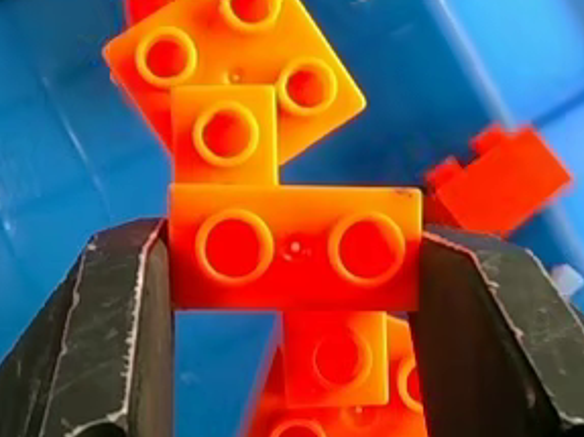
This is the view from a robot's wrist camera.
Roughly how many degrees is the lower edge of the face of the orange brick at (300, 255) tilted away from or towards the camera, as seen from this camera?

2 degrees away

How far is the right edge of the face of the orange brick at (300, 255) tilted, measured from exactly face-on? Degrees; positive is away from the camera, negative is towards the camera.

6

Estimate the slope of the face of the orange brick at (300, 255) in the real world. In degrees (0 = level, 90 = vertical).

11 degrees

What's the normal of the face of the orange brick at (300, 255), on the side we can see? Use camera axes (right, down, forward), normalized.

[0.10, 0.00, -1.00]

